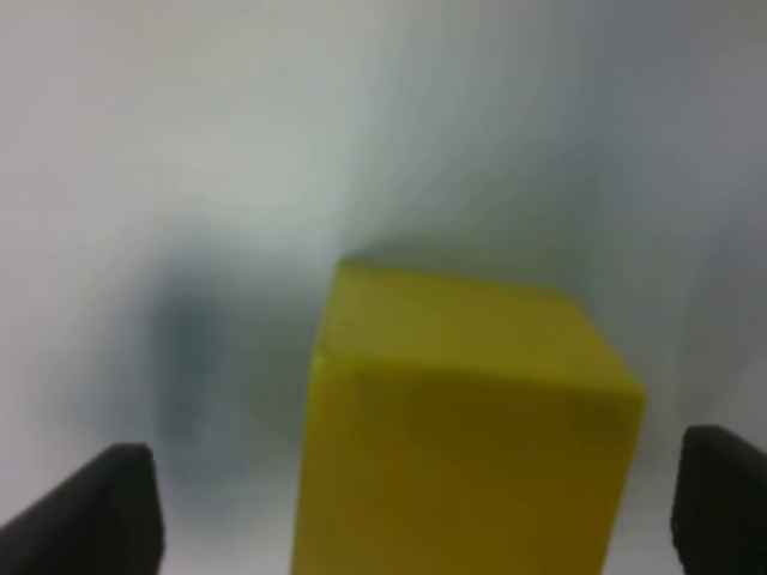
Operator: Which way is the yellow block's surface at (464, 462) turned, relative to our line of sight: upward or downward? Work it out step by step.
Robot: Normal (right, down, forward): x=0.05, y=0.28, z=-0.96
Result: Down.
